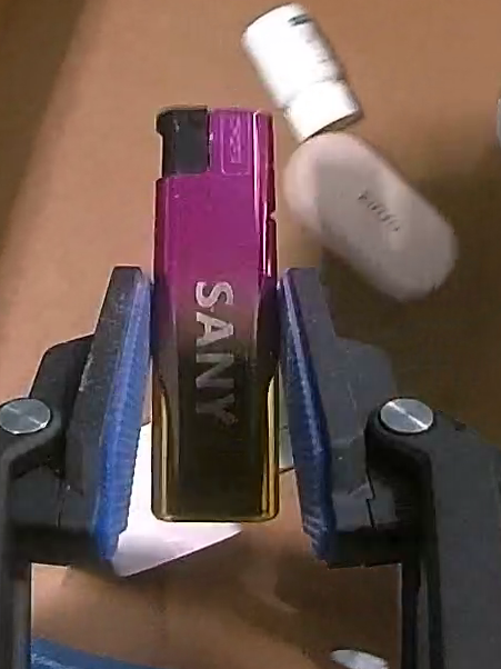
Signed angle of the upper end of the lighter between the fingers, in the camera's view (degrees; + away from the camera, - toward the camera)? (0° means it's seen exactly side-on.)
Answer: -9
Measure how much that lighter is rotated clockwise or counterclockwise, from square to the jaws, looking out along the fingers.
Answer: 0°
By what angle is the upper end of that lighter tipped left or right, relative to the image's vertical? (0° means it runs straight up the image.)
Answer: 0°
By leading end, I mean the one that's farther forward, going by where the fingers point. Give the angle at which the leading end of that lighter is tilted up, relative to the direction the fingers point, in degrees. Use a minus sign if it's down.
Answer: 65
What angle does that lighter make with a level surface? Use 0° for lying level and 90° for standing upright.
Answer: 9°
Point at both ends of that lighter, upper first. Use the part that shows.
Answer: (214,108) and (214,521)
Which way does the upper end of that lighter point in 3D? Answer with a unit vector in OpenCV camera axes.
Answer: x=0.00, y=-0.99, z=-0.17
